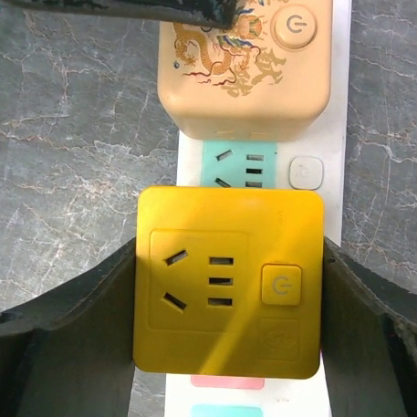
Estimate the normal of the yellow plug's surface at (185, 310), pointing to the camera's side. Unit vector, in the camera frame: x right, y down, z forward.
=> [-0.10, -0.02, -1.00]
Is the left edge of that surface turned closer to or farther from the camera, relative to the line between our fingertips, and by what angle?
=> farther from the camera by 2°
